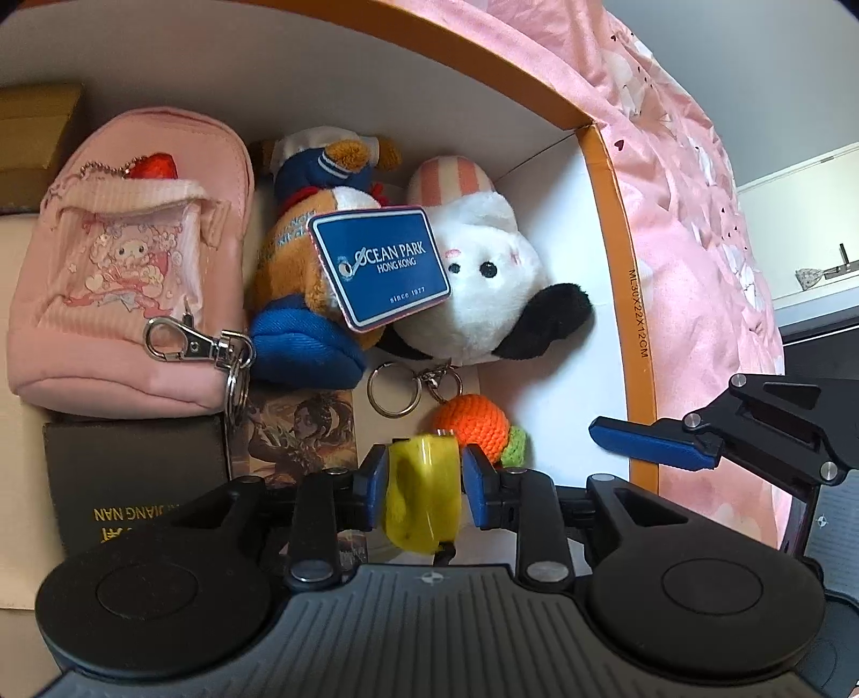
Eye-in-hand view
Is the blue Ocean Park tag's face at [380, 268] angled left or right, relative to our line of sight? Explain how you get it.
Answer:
Normal (right, down, forward): [0.77, -0.20, -0.60]
Result: Right
